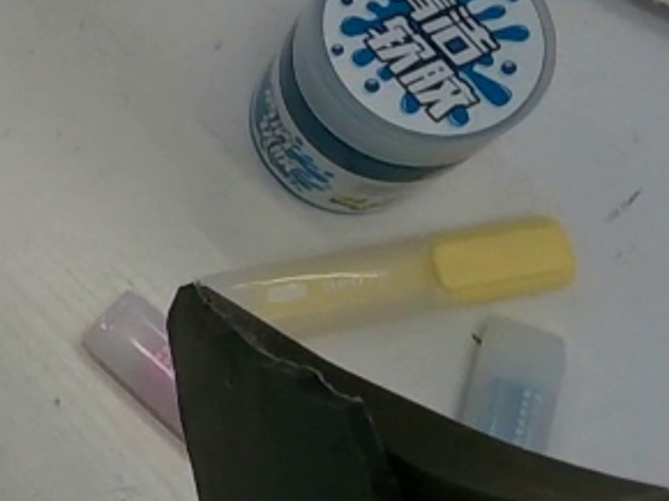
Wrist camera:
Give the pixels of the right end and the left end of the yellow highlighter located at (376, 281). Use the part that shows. (572, 252) and (206, 307)
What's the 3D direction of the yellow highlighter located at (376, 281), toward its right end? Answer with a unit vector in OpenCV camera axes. x=0.95, y=-0.16, z=0.27
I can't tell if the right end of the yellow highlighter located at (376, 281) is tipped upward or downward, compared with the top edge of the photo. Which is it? upward
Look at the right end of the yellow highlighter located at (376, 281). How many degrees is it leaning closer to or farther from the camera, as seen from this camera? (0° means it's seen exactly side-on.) 18° farther from the camera
